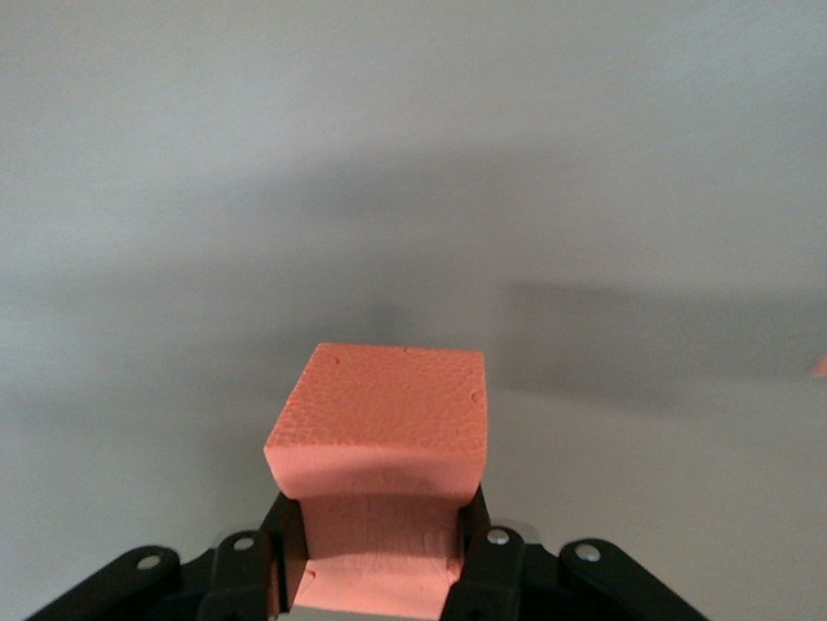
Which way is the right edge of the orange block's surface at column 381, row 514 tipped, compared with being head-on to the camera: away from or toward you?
Toward

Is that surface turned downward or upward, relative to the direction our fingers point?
Down

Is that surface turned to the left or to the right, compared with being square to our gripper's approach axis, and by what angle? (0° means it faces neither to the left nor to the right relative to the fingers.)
6 deg left

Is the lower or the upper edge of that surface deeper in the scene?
Lower

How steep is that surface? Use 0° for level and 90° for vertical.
11 deg

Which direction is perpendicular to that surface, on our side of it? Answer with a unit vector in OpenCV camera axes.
[-0.10, 0.44, -0.89]

